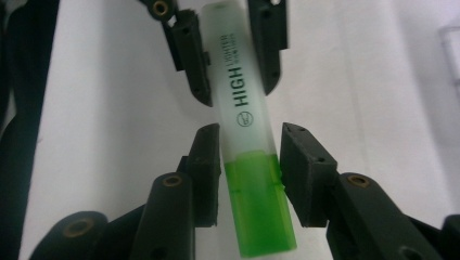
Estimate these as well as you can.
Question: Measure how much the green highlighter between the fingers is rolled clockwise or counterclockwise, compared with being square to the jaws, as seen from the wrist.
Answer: 12° counterclockwise.

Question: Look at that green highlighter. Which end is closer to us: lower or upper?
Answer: Lower.

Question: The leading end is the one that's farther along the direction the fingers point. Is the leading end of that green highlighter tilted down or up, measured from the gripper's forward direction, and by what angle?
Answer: 62° up.

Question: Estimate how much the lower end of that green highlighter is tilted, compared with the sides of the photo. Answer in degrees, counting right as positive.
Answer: 11

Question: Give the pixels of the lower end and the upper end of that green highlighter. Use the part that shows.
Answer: [271, 254] and [220, 2]

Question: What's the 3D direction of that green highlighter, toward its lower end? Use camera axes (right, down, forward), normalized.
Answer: (0.18, 0.97, -0.17)

